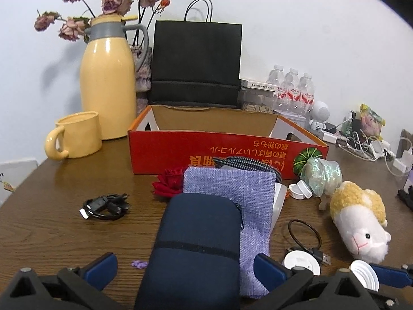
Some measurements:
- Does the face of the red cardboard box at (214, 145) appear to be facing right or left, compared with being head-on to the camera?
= Right.
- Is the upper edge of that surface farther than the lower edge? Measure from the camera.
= Nope.
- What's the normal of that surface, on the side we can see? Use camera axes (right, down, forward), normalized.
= x=0.10, y=0.43, z=-0.90
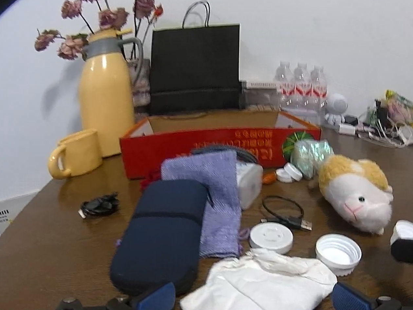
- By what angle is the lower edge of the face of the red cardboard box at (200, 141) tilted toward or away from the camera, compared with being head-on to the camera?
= Away by 16°.
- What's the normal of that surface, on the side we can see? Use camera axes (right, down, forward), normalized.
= x=0.04, y=0.33, z=-0.94
